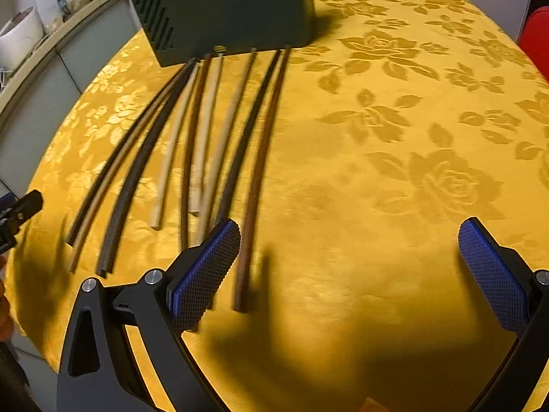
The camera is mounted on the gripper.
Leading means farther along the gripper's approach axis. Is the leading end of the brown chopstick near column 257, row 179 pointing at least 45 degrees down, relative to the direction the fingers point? Nope.
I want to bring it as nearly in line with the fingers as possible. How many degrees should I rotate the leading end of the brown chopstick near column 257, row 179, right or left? Turn it right by 2 degrees.
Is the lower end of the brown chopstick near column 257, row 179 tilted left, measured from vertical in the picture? Yep.
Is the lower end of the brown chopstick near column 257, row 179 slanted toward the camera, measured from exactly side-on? Yep.
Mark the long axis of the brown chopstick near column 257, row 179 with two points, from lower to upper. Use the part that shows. column 239, row 312 and column 289, row 48
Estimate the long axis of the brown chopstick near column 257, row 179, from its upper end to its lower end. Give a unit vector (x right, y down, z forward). (-0.12, 0.89, -0.45)
